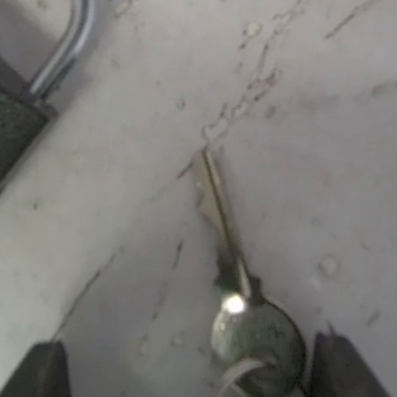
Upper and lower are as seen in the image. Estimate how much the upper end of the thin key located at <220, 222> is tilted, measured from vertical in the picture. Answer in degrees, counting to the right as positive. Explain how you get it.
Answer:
Ends: upper <201, 148>; lower <241, 302>
Result: -15
